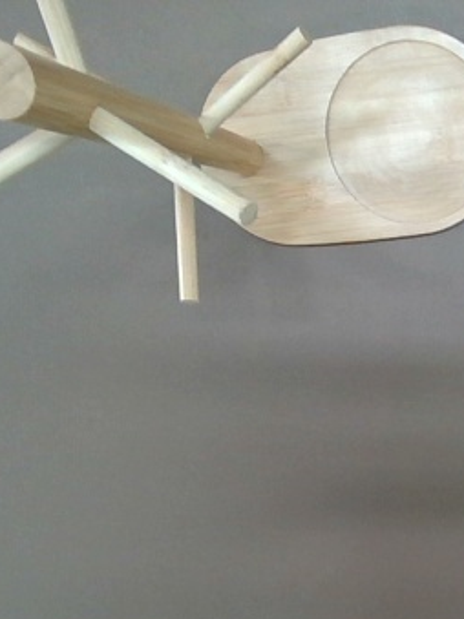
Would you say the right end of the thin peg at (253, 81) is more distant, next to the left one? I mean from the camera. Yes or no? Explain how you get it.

Ends: right (306, 34); left (201, 128)
Axis, left to right (right, down, forward): (0.67, -0.53, -0.52)
Result: No.

